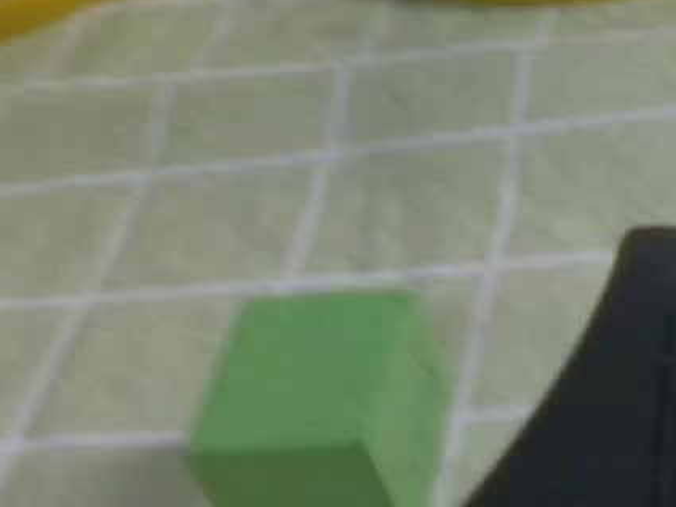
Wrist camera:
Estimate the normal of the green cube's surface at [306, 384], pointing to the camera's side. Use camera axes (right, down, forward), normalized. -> x=-0.28, y=-0.69, z=-0.67
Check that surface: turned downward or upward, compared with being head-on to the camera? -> Upward
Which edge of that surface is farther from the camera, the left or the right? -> The left edge
